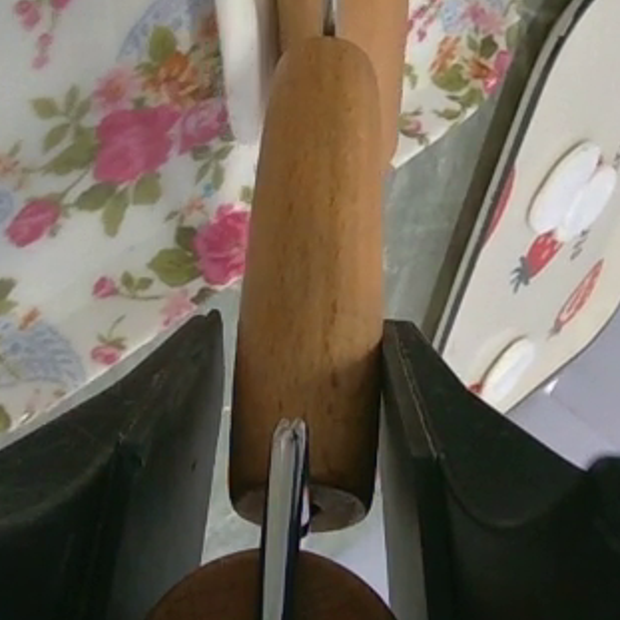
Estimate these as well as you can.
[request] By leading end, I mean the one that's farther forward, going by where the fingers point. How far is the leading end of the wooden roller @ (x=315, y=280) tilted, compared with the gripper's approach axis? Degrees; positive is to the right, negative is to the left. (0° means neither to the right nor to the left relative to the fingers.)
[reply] 1
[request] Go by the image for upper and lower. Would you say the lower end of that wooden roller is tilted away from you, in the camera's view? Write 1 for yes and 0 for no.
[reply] 0
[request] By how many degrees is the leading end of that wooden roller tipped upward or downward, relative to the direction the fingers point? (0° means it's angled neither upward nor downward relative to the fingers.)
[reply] 4° up
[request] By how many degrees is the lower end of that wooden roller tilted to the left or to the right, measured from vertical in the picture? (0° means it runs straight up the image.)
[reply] 2° left
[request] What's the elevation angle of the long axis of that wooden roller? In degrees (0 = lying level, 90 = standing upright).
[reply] 46°
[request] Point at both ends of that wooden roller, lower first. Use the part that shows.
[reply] (x=307, y=529) and (x=324, y=39)
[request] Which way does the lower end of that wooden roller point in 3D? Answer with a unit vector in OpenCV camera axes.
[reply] (-0.03, 0.86, -0.51)
